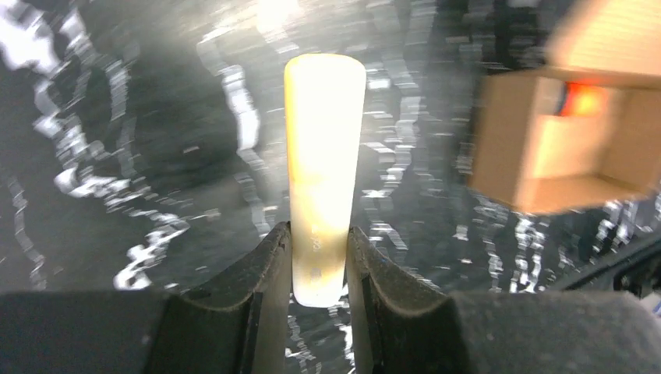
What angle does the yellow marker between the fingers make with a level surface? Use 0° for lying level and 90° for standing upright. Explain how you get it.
Ends: upper (326, 54); lower (316, 306)
Axis, lower to upper (right, down, forward): [0.05, -0.84, -0.54]
Up: [0.38, 0.31, -0.87]
Result: 13°
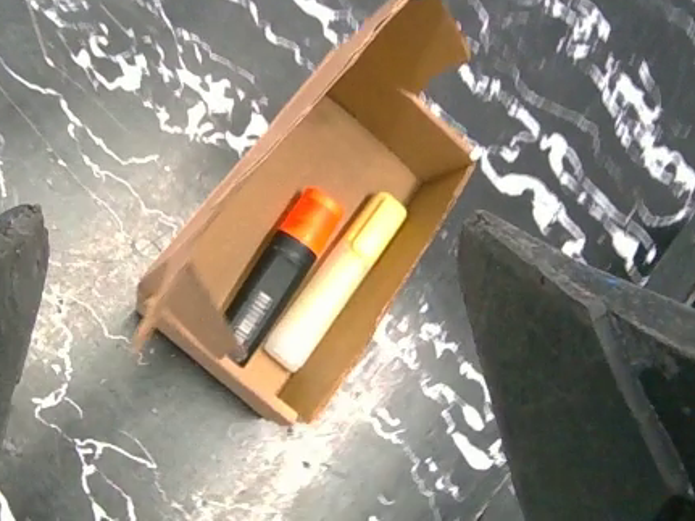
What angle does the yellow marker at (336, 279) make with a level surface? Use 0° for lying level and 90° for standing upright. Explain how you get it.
Ends: upper (394, 198); lower (277, 362)
Axis, lower to upper (right, down, forward): [0.55, -0.76, 0.35]
Up: [0.35, -0.20, -0.92]
Result: 1°
